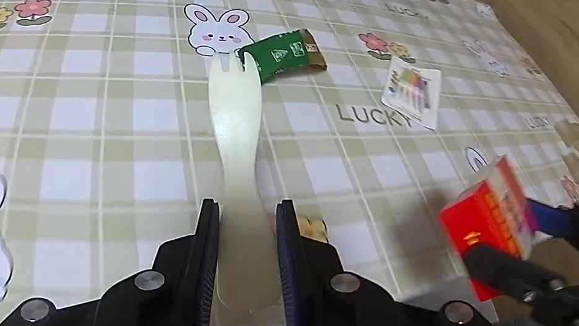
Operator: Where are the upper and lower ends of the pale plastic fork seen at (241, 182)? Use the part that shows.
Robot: (233, 53) and (249, 310)
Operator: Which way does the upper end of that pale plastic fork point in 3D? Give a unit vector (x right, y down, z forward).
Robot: (-0.12, -0.89, 0.45)
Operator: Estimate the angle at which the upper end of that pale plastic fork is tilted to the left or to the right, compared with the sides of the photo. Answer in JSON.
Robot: {"direction": "left", "degrees": 4}
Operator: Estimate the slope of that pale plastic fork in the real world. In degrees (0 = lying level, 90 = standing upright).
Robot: 8°
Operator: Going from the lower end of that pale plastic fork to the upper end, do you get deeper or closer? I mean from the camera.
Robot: deeper
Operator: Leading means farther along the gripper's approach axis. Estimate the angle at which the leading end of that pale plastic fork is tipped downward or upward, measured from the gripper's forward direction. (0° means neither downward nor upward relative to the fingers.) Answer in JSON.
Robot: {"direction": "up", "degrees": 40}
